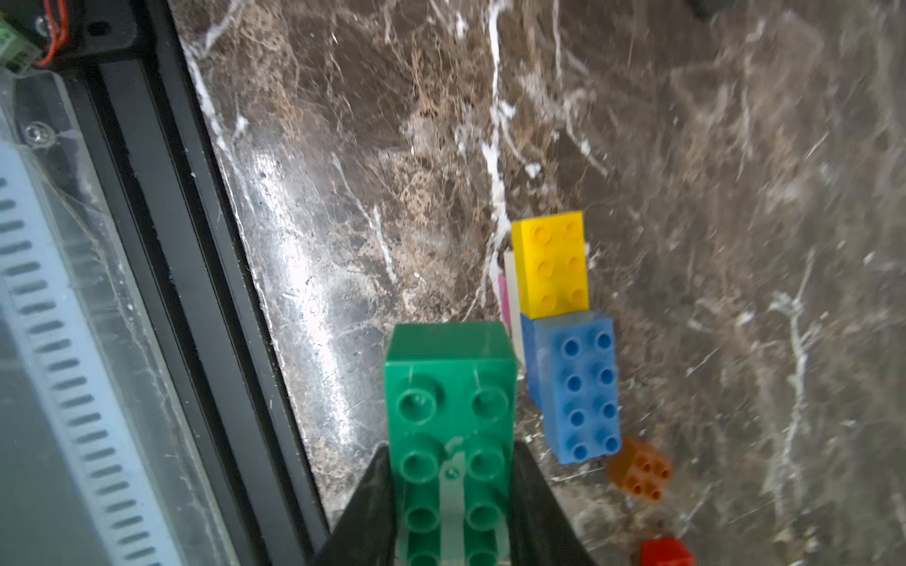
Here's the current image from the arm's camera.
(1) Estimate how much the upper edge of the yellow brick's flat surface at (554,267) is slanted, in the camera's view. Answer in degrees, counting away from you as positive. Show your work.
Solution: Normal (right, down, forward): [0.11, 0.08, -0.99]
Result: -2
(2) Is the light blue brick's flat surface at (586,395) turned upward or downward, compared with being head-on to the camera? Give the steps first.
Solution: Normal (right, down, forward): [0.06, 0.12, -0.99]
Result: downward
